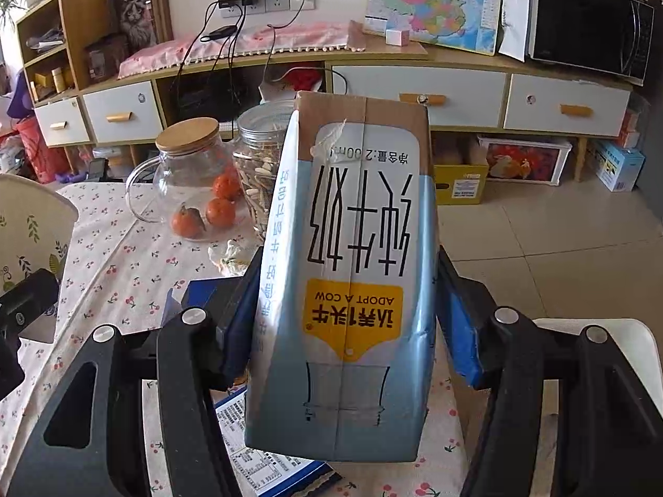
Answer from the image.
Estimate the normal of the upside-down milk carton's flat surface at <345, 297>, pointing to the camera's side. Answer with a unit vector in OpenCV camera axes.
(0.05, -0.18, -0.98)
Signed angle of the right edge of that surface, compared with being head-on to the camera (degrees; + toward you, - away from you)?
-5
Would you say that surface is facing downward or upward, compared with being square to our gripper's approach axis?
upward
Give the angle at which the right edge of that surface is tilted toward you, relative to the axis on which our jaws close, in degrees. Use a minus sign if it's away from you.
-6
